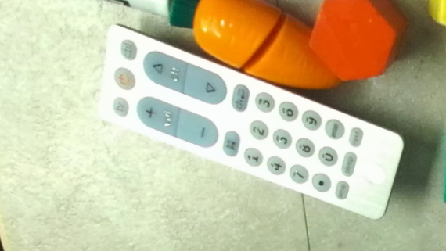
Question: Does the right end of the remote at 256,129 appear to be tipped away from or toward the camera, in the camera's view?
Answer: toward the camera

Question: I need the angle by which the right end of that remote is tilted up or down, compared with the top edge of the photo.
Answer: 21 deg down

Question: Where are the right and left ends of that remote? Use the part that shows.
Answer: 395,182 and 97,67

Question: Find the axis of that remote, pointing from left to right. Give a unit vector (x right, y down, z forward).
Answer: [0.90, 0.32, -0.28]

